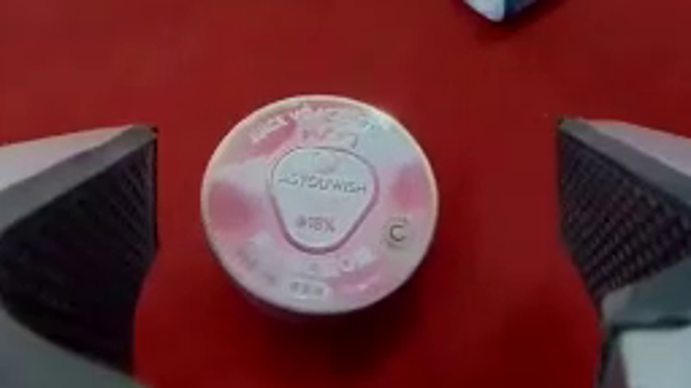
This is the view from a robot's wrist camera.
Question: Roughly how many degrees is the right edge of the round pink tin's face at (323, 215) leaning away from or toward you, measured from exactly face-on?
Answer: 0°

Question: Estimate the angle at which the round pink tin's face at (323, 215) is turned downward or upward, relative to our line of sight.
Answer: Upward by 19°

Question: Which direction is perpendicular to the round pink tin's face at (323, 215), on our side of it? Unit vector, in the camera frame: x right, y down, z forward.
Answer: (0.04, -0.36, -0.93)

